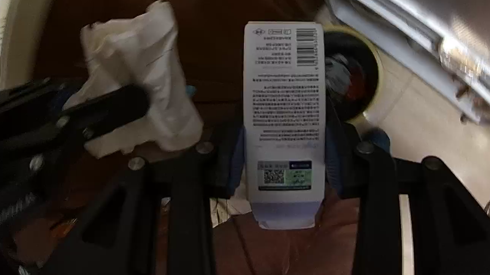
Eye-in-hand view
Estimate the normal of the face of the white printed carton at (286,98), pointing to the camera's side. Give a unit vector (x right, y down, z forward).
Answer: [-0.16, 0.16, -0.97]
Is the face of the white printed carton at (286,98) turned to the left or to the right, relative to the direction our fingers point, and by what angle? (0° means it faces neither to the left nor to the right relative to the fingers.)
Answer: 0 degrees.
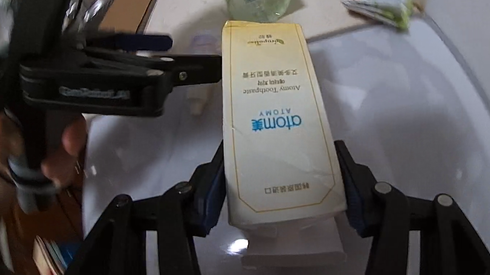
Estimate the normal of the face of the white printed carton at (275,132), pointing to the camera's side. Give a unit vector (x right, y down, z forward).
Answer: [-0.09, -0.34, -0.94]
